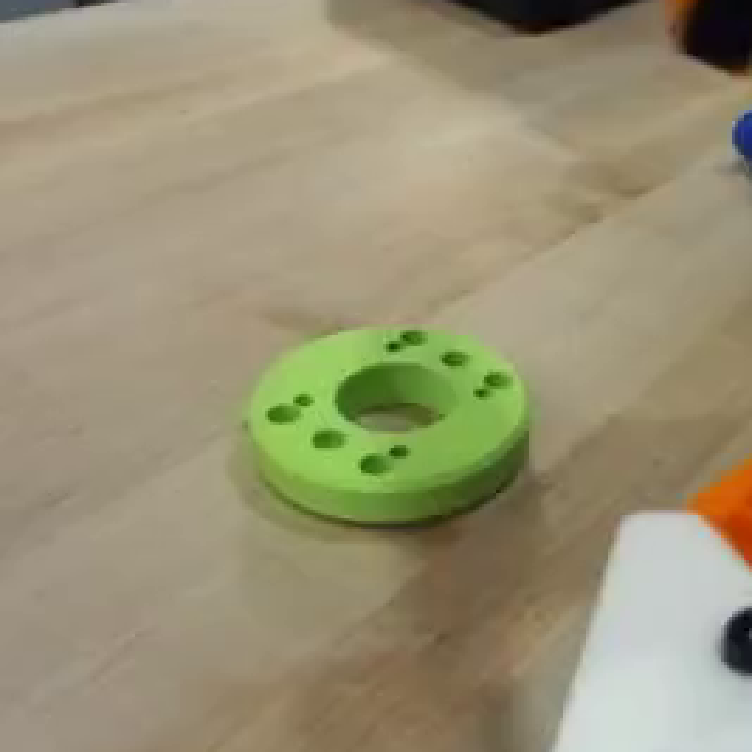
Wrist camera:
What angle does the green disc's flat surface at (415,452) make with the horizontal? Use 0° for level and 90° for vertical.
1 deg

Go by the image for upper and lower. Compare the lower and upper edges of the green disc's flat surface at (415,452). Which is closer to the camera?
lower

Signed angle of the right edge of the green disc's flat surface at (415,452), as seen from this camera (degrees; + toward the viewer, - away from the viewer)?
4

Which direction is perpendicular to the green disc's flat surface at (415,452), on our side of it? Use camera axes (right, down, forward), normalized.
x=-0.06, y=-0.77, z=-0.63

